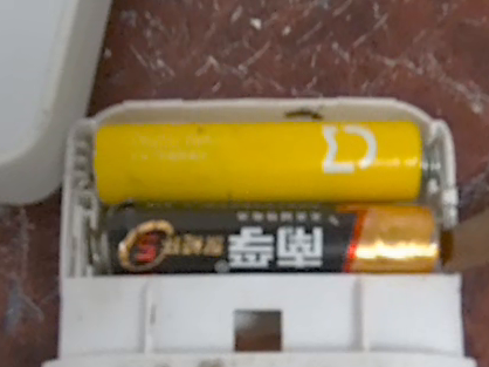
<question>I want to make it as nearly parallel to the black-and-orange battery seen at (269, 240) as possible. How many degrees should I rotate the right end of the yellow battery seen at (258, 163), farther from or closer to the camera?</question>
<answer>0°</answer>
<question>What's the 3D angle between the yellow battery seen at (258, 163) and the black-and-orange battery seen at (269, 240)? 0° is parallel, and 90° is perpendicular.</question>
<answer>0°</answer>
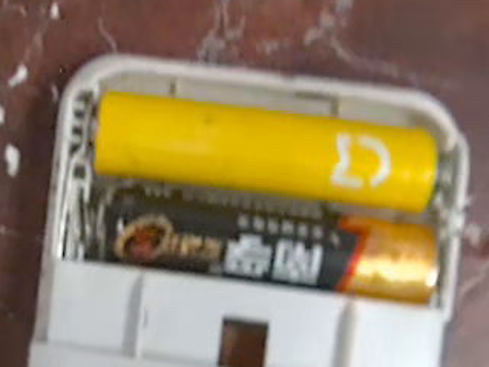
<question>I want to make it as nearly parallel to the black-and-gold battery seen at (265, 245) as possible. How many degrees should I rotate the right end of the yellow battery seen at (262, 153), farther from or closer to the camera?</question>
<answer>turn it 1° farther from the camera</answer>
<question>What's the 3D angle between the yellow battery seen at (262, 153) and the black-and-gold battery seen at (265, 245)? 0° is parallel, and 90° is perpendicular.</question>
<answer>2°</answer>
